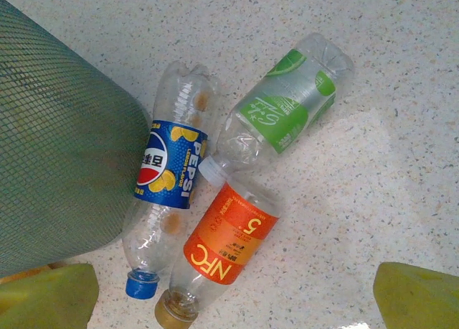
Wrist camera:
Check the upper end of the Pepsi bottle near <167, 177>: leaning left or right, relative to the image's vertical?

right

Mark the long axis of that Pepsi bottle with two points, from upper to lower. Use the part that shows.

<197, 63> and <136, 298>

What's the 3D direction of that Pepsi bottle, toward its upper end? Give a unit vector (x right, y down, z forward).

(0.25, -0.97, 0.03)

